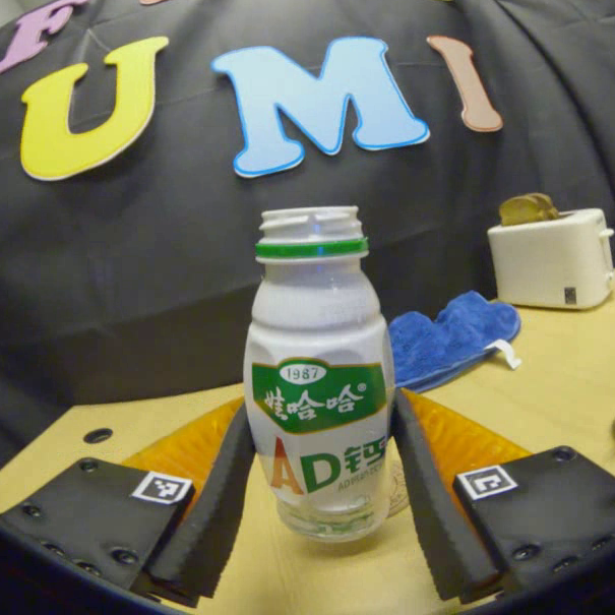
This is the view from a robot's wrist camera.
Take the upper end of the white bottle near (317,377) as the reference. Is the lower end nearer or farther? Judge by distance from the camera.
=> farther
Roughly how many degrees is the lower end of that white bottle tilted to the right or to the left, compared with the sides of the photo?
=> 2° to the right
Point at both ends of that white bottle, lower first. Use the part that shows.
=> (324,542) and (311,207)
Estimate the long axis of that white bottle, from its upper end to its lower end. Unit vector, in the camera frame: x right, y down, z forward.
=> x=0.03, y=0.99, z=0.16
